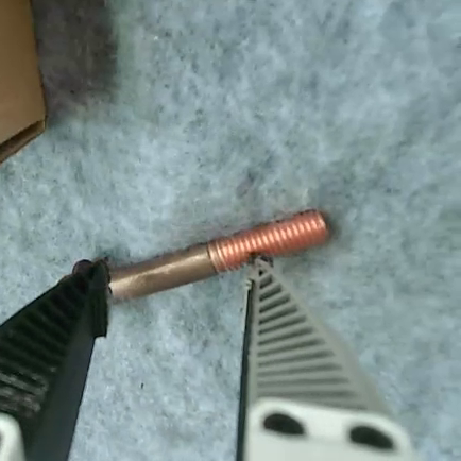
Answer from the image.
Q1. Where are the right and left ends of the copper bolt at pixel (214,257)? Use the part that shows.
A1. (326,222) and (111,289)

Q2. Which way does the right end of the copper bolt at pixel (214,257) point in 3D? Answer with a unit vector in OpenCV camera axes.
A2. (0.92, -0.32, -0.22)

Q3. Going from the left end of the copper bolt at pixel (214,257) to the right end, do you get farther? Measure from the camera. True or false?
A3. false

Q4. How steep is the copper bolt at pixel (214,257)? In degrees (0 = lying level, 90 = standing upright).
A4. 1°

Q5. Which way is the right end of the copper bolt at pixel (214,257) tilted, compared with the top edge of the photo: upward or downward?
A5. up

